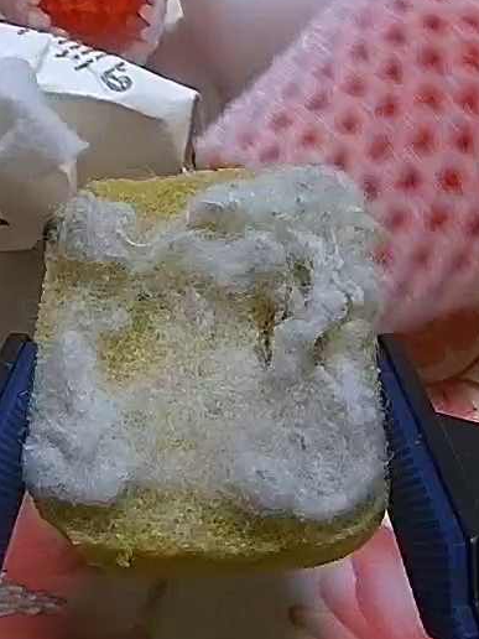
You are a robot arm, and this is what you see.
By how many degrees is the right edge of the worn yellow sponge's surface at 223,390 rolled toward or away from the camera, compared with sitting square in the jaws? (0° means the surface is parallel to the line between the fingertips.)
11 degrees toward the camera

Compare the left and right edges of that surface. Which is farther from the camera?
the left edge

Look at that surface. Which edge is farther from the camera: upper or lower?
the upper edge

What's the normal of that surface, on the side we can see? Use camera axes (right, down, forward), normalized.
[-0.14, -0.33, -0.93]

